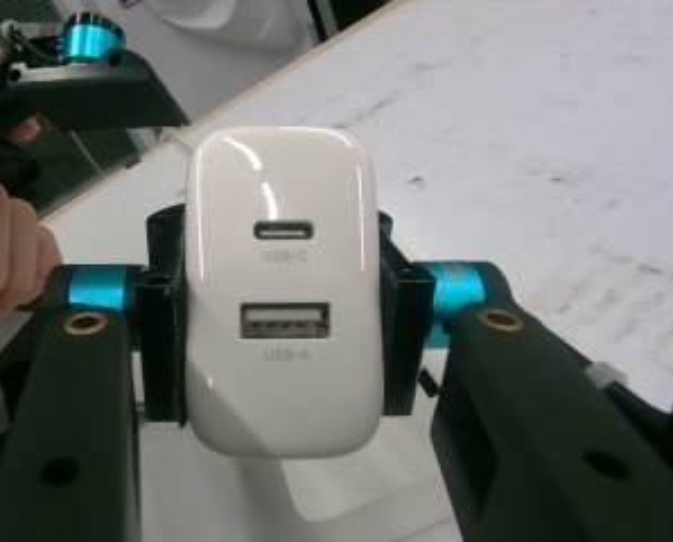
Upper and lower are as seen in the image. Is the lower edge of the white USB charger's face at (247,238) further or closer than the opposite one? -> closer
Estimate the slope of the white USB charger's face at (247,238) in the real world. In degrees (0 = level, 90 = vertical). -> 50°
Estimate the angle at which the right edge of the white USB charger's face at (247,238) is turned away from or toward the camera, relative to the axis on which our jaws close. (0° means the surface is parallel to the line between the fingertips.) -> 3° toward
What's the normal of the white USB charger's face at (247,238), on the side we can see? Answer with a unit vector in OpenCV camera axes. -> x=0.18, y=-0.11, z=-0.98
